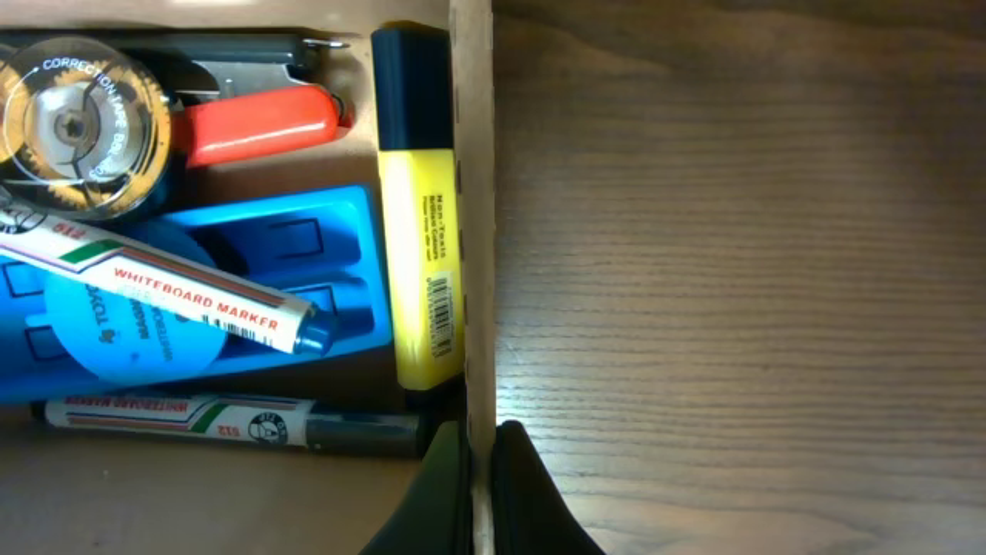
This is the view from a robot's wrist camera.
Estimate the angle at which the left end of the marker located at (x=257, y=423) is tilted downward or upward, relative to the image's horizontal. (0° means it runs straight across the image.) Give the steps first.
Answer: Ends: left (x=33, y=403); right (x=430, y=438)
Result: Upward by 5°
